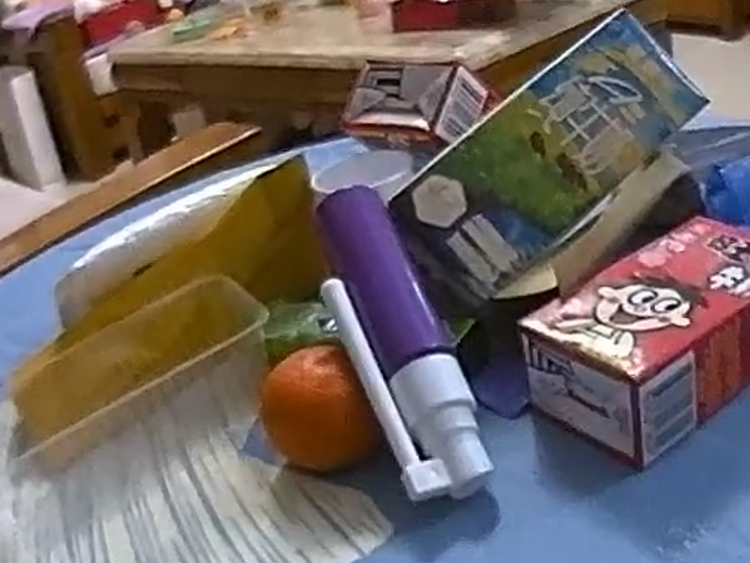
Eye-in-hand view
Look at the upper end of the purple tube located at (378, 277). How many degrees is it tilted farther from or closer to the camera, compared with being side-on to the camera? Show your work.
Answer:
Ends: upper (338, 189); lower (420, 365)
Axis, lower to upper (right, down, forward): x=-0.35, y=-0.74, z=0.57
Result: 35 deg farther
